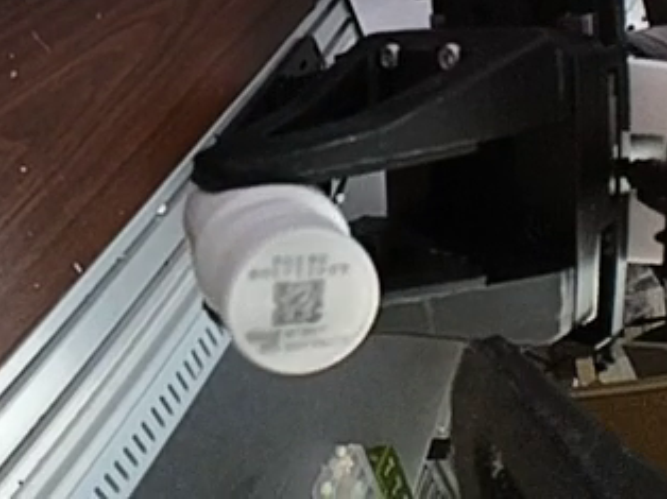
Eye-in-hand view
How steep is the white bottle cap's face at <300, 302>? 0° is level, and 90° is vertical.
50 degrees
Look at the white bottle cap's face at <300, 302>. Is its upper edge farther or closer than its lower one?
Closer
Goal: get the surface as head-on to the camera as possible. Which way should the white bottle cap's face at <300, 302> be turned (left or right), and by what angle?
Turn it 14 degrees left
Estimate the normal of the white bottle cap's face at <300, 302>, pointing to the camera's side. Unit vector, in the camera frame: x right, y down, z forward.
x=0.27, y=0.30, z=-0.91
